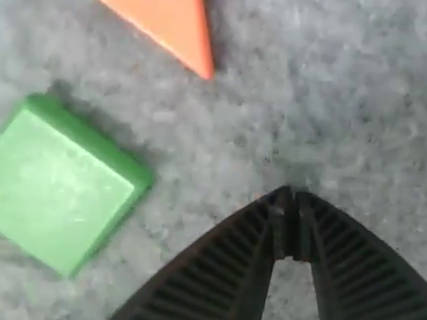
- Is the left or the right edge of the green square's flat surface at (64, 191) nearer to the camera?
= Right.
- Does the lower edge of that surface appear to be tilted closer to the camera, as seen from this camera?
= No.
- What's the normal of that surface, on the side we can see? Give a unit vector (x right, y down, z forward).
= [-0.19, 0.26, -0.95]
